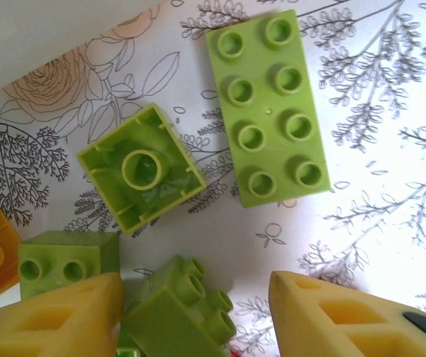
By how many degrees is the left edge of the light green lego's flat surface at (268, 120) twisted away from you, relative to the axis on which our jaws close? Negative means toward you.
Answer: 6
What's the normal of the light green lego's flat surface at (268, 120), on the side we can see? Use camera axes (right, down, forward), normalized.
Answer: (-0.04, 0.08, -1.00)
